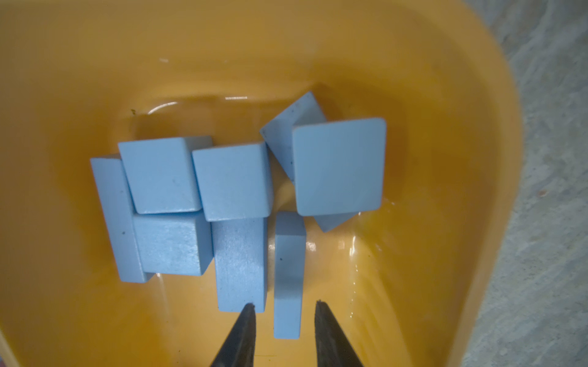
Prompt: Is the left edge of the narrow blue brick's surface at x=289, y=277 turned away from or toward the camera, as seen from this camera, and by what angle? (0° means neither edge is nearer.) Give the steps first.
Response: Normal (right, down, forward): [0.16, 0.31, -0.94]
Result: 10 degrees toward the camera

